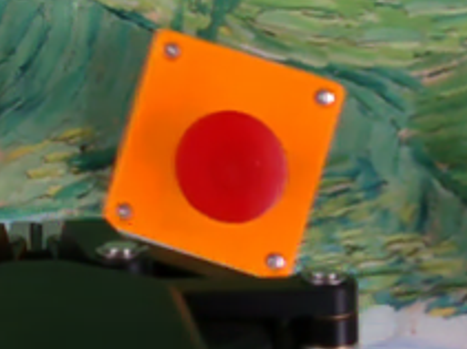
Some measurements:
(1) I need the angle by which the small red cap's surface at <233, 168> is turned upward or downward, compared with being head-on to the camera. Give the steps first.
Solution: Normal (right, down, forward): (0.09, 0.17, -0.98)
Result: 10° downward
